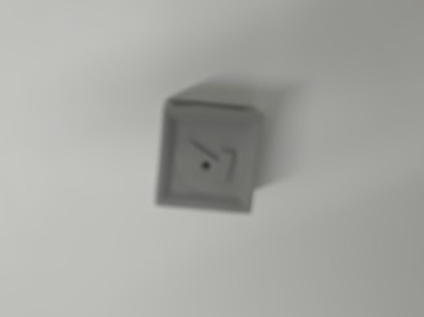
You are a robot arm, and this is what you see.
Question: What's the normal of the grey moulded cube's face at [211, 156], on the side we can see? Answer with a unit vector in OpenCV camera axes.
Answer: [0.03, 0.17, -0.98]

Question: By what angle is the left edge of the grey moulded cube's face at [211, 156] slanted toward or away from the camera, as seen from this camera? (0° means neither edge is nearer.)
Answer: toward the camera by 1°

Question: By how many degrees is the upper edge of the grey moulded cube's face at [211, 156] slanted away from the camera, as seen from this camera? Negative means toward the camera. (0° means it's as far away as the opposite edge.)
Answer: -10

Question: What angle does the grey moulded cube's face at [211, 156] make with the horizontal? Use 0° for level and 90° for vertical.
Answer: 1°

